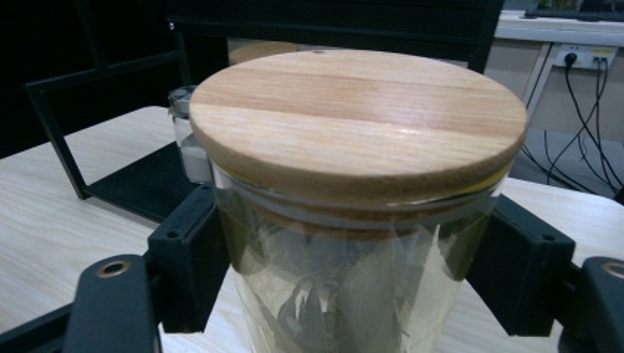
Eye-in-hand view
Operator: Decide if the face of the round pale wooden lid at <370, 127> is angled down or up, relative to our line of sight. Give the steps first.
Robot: Normal (right, down, forward): x=0.00, y=-0.81, z=-0.59
Result: Up.
